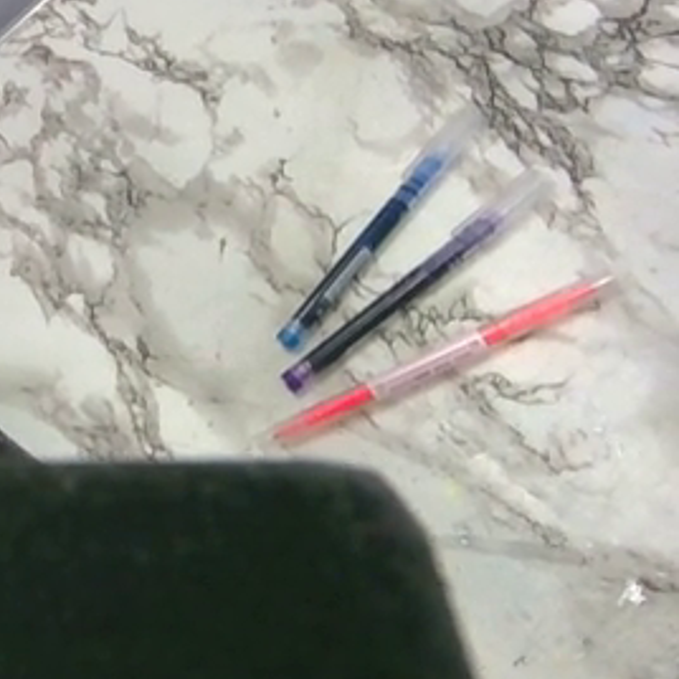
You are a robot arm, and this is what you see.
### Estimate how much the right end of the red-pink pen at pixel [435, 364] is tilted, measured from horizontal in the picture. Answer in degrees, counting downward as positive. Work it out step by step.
Ends: right [612, 281]; left [276, 438]
Result: -25

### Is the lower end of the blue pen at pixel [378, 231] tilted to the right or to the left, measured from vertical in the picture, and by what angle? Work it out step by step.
Ends: lower [284, 344]; upper [477, 110]
Result: 40° to the left.

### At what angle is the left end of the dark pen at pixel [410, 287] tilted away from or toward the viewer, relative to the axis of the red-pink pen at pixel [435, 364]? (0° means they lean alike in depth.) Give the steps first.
Ends: left [287, 386]; right [543, 179]
Axis, right to left (right, down, forward): [-0.75, 0.66, -0.07]
Other ends: left [276, 438]; right [612, 281]
Other axis, right to left: [-0.87, 0.48, 0.05]
Result: 7° toward the viewer.

